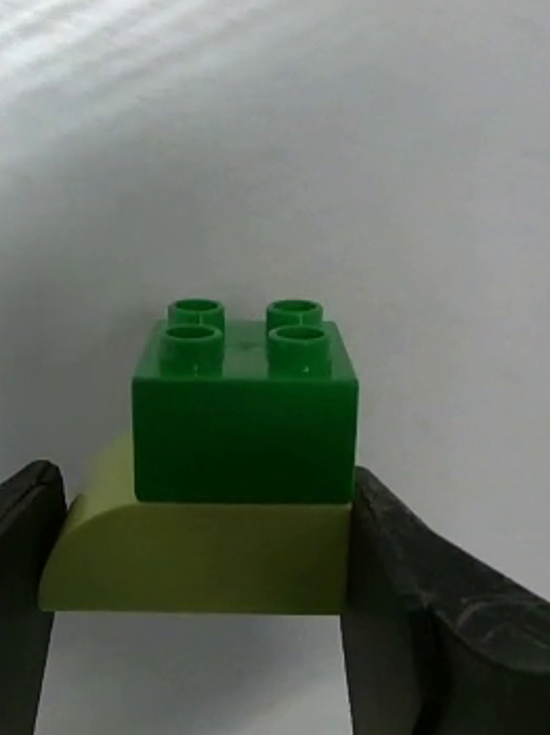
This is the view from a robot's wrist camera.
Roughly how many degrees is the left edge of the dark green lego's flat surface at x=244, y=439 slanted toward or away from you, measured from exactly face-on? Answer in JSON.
{"direction": "none", "degrees": 0}

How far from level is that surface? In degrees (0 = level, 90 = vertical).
12°

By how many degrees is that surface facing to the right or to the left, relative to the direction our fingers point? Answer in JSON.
{"direction": "left", "degrees": 1}

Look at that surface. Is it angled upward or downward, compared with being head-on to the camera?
down

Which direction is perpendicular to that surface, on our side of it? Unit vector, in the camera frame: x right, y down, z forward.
[0.03, 0.31, -0.95]

